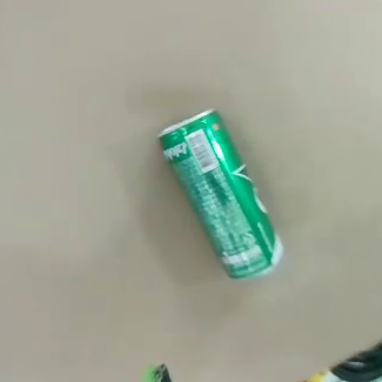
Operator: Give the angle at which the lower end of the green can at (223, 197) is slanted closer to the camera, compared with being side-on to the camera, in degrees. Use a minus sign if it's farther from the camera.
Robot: -12
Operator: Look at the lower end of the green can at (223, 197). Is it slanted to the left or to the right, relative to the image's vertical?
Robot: right
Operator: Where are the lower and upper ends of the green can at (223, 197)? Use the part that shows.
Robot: (261, 275) and (186, 118)
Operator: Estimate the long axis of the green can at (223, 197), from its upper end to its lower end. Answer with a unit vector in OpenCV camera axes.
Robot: [0.44, 0.89, 0.15]
